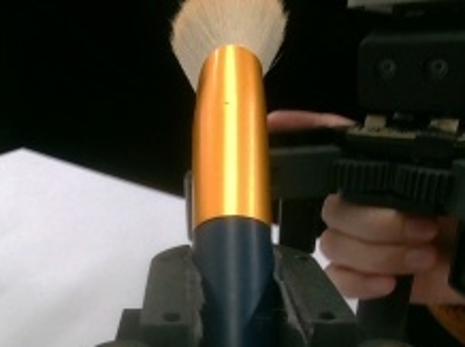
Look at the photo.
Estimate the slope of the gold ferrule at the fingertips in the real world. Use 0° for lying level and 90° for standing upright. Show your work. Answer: Ends: upper (230, 46); lower (234, 225)
Axis, lower to upper (right, down, forward): [-0.02, -0.85, 0.53]
Up: [0.25, -0.93, -0.27]
Result: 39 deg.
